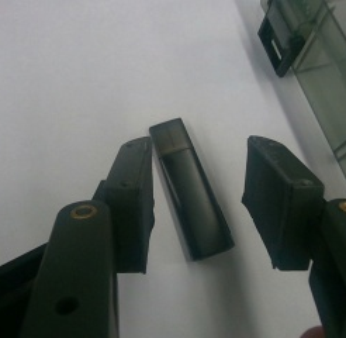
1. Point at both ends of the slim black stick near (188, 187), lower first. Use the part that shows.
(213, 255) and (164, 122)
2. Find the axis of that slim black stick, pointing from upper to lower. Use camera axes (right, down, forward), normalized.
[0.32, 0.90, -0.30]
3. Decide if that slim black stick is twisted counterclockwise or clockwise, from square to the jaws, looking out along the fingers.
counterclockwise
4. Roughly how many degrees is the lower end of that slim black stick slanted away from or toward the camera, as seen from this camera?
toward by 14 deg
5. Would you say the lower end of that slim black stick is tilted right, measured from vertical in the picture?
yes
